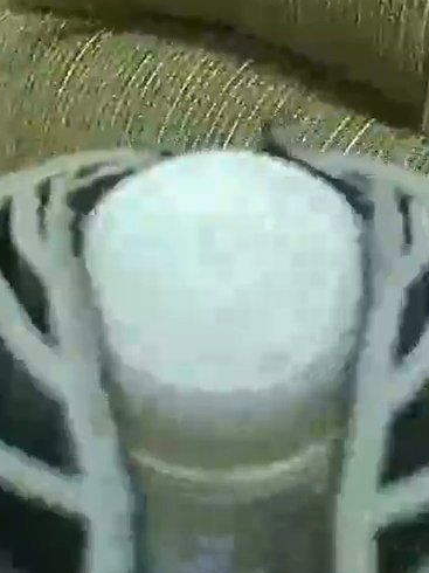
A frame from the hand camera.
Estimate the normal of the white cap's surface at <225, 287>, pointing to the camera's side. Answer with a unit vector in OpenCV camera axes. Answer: (-0.01, -0.50, -0.86)
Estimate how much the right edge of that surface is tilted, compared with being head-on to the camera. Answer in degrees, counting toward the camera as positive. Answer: 0
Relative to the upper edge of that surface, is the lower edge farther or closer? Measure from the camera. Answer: Closer.
